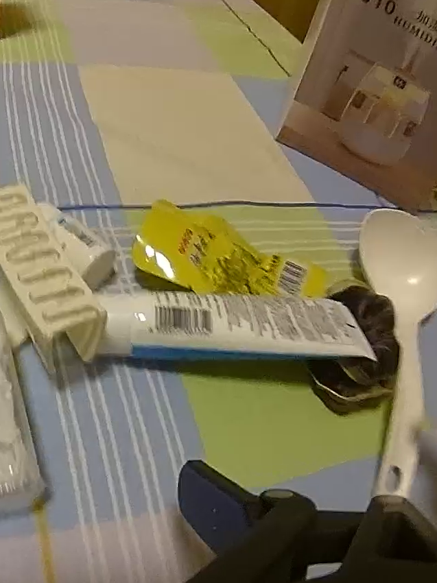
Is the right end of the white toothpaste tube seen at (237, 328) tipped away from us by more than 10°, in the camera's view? Yes
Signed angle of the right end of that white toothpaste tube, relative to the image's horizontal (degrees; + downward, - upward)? 0
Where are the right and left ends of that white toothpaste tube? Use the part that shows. (375, 329) and (96, 328)
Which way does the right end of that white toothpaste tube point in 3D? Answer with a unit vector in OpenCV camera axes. [0.95, 0.01, 0.33]
